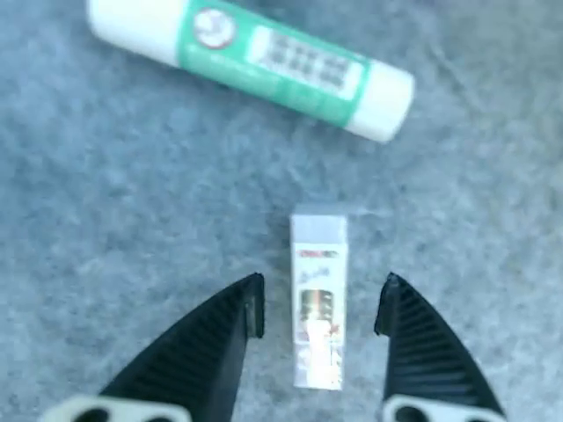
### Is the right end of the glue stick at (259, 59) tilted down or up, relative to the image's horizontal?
Down

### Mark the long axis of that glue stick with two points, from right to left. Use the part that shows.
(409, 108) and (86, 4)

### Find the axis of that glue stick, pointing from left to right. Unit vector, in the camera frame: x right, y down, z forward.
(0.96, 0.28, 0.06)

